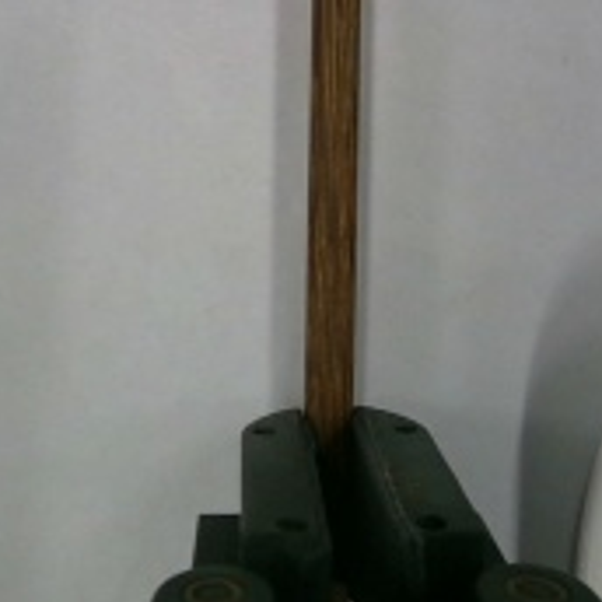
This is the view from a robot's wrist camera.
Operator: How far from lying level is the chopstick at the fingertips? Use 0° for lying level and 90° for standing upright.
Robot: 0°.
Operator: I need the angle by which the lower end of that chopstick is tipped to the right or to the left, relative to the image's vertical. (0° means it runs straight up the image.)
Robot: To the left by 1°.
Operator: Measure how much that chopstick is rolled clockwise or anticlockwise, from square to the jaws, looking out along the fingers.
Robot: 0°.
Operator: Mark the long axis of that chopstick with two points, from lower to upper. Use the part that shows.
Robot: (329, 453) and (335, 1)
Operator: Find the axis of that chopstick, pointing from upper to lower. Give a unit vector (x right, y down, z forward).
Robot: [-0.01, 1.00, -0.02]
